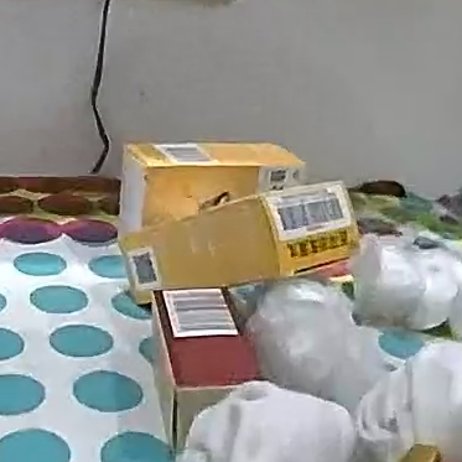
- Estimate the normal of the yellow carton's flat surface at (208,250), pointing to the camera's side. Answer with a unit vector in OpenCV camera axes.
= (-0.68, 0.16, -0.71)
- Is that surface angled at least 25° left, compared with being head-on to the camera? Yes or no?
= yes
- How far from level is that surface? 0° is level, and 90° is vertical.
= 89°
